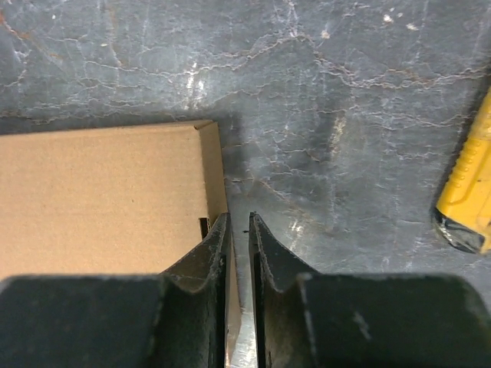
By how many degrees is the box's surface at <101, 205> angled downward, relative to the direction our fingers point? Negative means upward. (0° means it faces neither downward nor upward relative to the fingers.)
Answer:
-32
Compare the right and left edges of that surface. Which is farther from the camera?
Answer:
Left
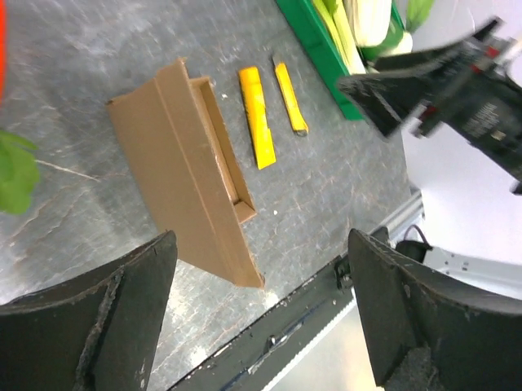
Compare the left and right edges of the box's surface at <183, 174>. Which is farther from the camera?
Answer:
Left
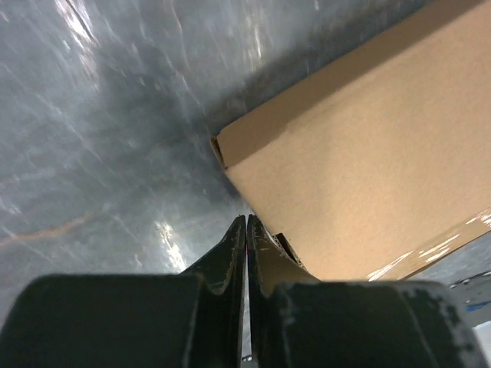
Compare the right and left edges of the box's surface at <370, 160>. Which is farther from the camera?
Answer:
Right
